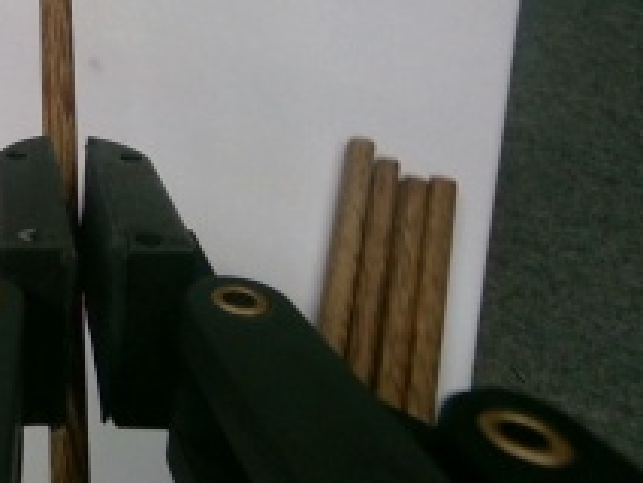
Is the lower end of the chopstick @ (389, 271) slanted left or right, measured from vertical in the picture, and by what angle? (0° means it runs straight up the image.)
1° left
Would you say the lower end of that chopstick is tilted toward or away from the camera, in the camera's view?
Toward the camera
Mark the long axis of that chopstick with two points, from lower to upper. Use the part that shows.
(387, 414) and (390, 136)
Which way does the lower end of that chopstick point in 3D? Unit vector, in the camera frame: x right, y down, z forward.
x=-0.08, y=0.89, z=-0.45
